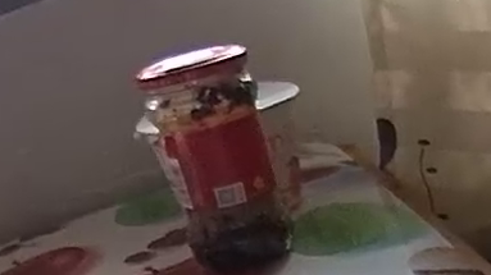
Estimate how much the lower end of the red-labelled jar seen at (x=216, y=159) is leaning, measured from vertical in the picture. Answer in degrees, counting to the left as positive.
-17
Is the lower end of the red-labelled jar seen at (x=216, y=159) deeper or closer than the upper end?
deeper
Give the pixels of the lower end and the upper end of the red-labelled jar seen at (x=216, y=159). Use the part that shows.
(x=249, y=268) and (x=182, y=52)
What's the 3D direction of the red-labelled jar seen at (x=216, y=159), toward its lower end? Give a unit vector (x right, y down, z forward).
(0.26, 0.94, 0.23)
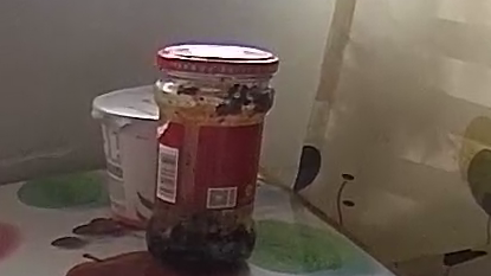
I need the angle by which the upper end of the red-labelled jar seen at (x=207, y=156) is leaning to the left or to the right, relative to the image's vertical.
right by 6 degrees
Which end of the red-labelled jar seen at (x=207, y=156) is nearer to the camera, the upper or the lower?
upper
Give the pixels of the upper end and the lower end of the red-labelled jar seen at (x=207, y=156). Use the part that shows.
(x=219, y=43) and (x=196, y=272)
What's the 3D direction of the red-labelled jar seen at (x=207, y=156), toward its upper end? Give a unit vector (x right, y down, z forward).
(0.10, -0.97, -0.23)
